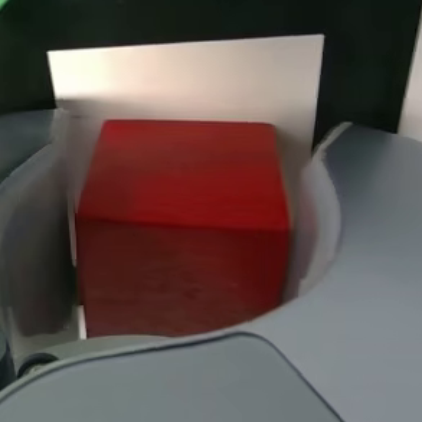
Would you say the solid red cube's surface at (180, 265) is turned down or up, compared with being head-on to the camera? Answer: down
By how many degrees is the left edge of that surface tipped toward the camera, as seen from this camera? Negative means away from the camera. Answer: -5
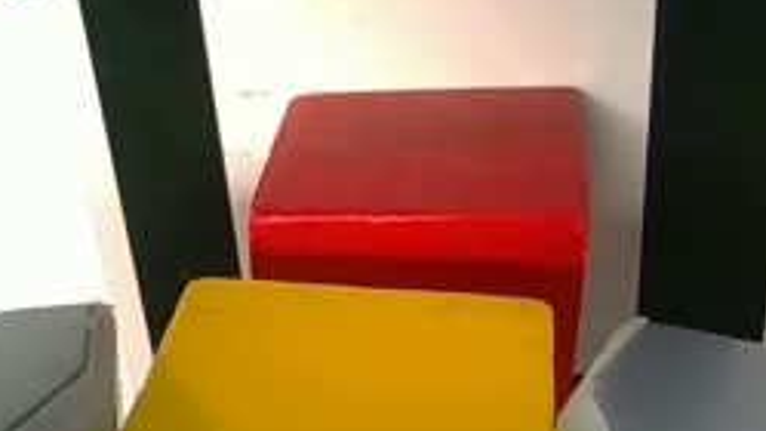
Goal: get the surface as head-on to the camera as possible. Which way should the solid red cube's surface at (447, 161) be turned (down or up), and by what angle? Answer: turn it 67 degrees down
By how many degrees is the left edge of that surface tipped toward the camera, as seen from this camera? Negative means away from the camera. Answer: -1
